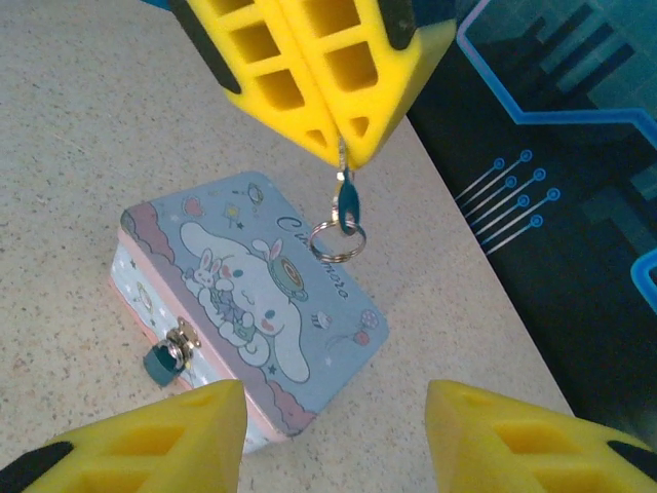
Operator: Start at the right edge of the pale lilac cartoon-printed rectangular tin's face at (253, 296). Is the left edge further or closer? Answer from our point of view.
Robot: Closer.
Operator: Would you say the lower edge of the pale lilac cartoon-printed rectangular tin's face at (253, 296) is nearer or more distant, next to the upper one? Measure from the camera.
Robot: Nearer.
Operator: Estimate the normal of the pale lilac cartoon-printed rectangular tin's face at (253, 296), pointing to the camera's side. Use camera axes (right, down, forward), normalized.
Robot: (0.51, -0.54, -0.67)
